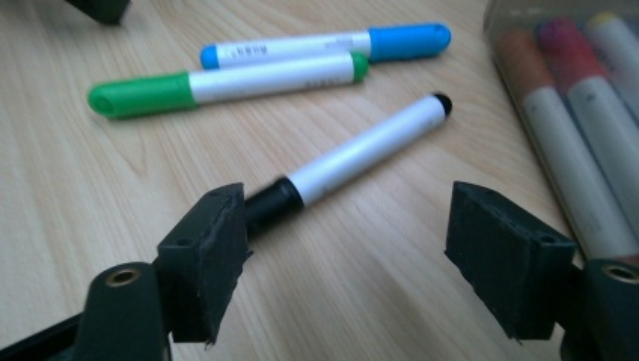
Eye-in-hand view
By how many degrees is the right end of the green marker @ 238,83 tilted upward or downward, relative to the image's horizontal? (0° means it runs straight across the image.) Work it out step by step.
Ends: right 367,65; left 89,104
Result: Upward by 8°.

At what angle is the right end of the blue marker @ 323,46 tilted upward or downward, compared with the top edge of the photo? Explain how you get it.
Ends: right 451,37; left 199,55
Result: Upward by 4°.

